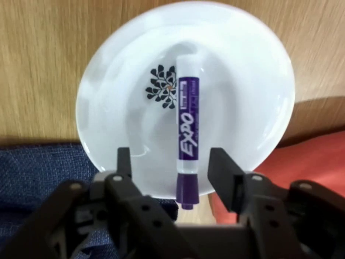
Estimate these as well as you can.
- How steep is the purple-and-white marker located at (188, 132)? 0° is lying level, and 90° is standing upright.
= 25 deg
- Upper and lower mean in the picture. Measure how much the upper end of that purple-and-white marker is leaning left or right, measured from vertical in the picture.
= 0 deg
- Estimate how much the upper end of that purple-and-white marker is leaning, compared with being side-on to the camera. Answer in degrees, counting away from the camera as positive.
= -6
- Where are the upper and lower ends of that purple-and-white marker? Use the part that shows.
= (188, 54) and (188, 209)
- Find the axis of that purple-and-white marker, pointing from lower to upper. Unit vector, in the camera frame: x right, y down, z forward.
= x=-0.01, y=-1.00, z=-0.09
